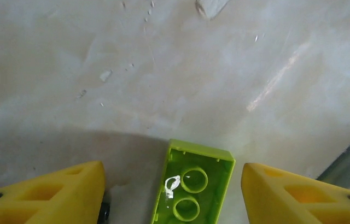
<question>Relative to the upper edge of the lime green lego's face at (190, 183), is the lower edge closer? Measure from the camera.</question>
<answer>no</answer>
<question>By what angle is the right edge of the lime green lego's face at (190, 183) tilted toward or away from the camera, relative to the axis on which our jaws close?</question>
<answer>toward the camera by 2 deg</answer>
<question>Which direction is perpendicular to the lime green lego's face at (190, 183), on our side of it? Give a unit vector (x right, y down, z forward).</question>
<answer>x=-0.02, y=0.28, z=-0.96</answer>
